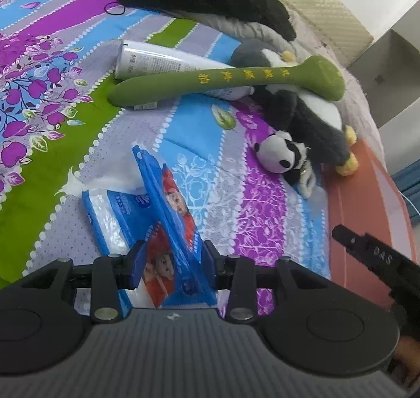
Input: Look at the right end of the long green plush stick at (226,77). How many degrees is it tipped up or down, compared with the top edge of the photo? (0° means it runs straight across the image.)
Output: Up by 5 deg
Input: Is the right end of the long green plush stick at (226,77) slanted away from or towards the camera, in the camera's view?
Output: Away from the camera
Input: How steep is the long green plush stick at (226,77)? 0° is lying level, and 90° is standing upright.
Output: 18 deg
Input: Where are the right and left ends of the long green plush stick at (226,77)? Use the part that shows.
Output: (344,76) and (108,99)
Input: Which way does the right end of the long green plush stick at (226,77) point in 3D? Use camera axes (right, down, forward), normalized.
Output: (0.90, -0.29, 0.32)
